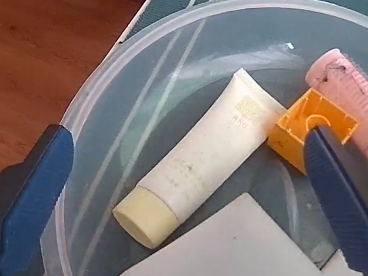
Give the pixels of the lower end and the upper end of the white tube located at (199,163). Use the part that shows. (130,235) and (264,87)
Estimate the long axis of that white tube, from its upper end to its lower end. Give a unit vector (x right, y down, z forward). [-0.60, 0.62, -0.51]
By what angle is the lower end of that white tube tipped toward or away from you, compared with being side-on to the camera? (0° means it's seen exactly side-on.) 32° toward me
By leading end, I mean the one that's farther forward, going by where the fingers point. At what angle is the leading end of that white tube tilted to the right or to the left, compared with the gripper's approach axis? 38° to the right
